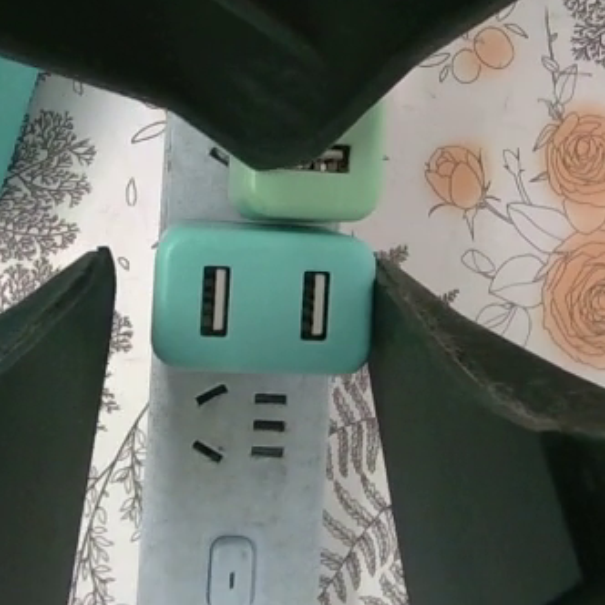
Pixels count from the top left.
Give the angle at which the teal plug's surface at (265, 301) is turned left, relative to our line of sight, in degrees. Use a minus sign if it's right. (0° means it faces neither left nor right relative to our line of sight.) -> -5
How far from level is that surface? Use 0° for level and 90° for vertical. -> 1°
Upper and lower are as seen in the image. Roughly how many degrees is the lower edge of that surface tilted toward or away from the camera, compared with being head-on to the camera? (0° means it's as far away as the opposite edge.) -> Away from the camera by 9°
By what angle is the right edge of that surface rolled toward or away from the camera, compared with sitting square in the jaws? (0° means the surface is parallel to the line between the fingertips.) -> Away from the camera by 4°
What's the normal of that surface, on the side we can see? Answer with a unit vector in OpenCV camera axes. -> (0.14, 0.15, -0.98)
